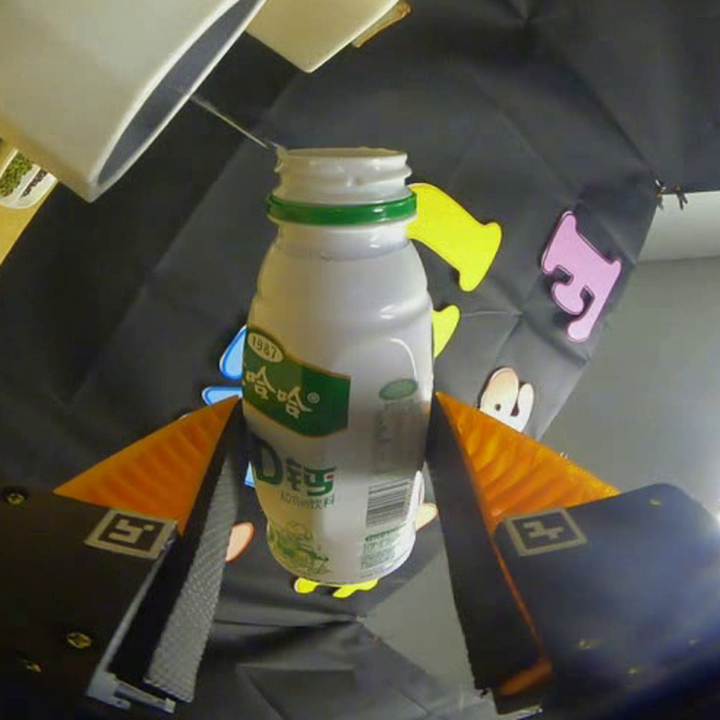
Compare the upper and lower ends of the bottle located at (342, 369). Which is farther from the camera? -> the lower end
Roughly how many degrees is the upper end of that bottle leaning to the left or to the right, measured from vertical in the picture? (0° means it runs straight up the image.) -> to the right by 2°
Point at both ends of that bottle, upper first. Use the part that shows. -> (348, 148) and (336, 584)
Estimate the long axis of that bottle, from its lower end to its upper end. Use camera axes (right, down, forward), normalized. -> (0.03, -0.92, -0.39)
